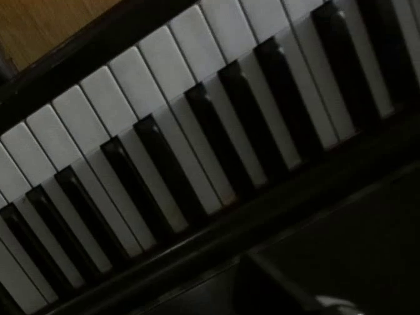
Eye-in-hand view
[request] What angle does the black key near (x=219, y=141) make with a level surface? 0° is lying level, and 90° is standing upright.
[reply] 1 deg
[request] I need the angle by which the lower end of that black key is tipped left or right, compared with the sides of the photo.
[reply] 27 deg right
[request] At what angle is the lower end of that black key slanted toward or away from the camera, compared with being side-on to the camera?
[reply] 22 deg away
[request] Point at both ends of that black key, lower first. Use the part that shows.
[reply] (x=248, y=197) and (x=191, y=86)
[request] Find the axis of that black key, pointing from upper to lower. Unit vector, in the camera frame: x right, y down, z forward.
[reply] [0.42, 0.82, 0.39]
